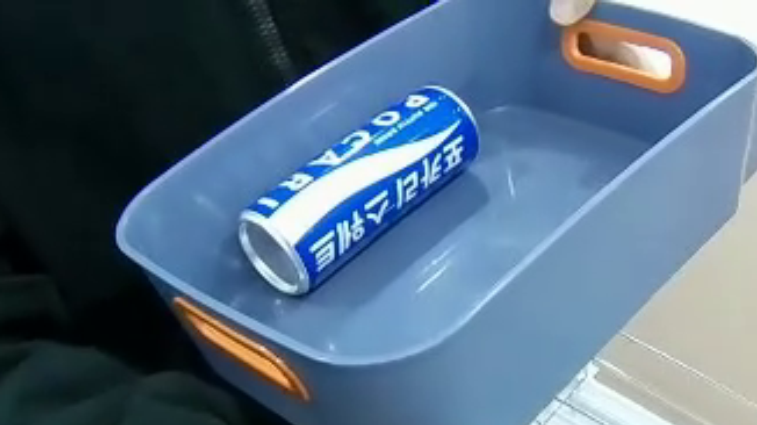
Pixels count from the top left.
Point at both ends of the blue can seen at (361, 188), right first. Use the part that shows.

(467, 106) and (260, 276)

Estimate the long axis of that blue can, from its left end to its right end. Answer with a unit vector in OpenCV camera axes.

[0.68, -0.59, 0.44]

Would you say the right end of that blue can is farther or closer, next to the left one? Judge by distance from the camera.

farther

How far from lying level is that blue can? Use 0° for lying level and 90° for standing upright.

0 deg

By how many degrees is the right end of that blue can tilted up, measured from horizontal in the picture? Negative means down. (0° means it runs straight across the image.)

39

